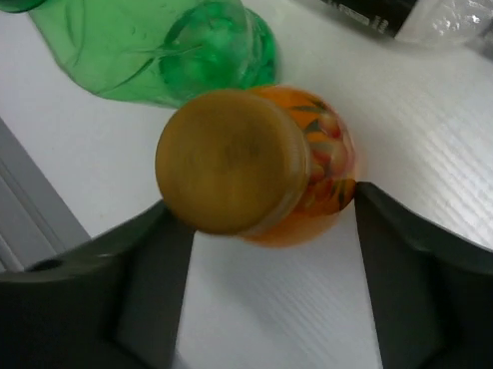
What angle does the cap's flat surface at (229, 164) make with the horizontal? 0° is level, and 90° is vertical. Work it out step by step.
Normal (right, down, forward): [-0.24, 0.02, -0.97]
Up: [-0.34, 0.05, -0.94]
Result: 6 deg
